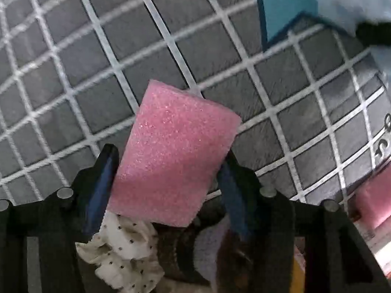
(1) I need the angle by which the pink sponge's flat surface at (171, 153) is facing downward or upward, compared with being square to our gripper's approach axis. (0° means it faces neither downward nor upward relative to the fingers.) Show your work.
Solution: Normal (right, down, forward): (0.18, 0.27, -0.95)
Fingers: (-0.13, -0.49, 0.86)
Result: 13° up
